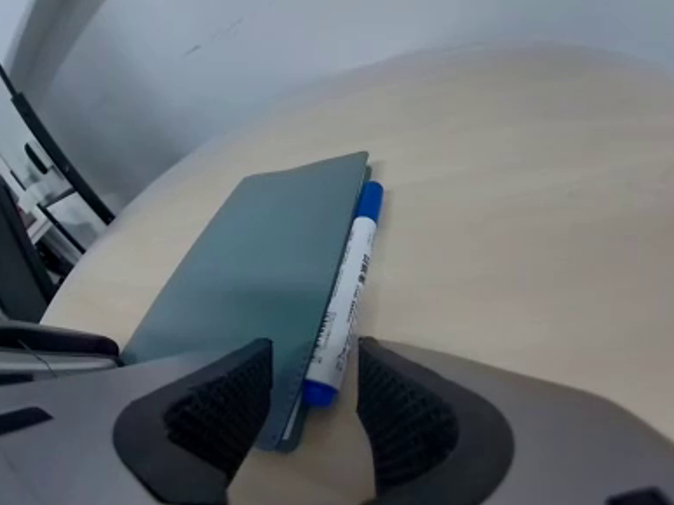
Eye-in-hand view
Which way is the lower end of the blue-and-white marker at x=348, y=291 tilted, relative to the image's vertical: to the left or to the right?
to the left
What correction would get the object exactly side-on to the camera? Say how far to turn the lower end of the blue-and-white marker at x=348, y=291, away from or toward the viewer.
turn it away from the viewer by 34°
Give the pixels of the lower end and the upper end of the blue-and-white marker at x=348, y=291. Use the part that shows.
x=313, y=407 and x=375, y=180
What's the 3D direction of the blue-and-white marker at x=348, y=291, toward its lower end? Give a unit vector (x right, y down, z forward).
[-0.25, 0.78, -0.57]
